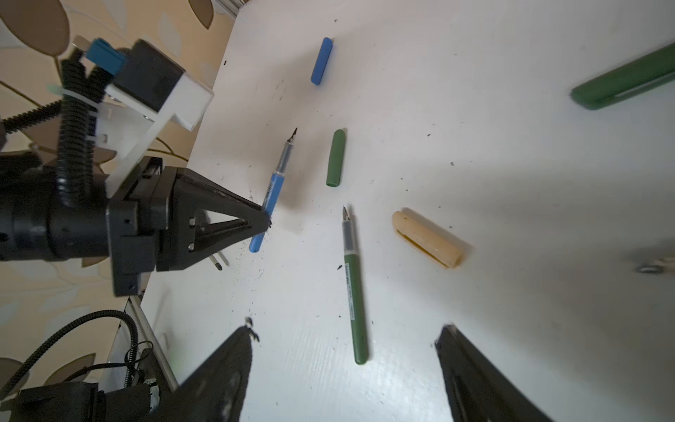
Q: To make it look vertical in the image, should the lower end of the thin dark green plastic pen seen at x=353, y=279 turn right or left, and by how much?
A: Turn it 6° left.
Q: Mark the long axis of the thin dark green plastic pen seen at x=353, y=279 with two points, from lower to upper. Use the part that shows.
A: x=363, y=364 and x=345, y=207
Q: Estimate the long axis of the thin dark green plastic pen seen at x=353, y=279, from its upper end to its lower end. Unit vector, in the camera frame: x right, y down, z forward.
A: (0.09, 0.93, -0.35)
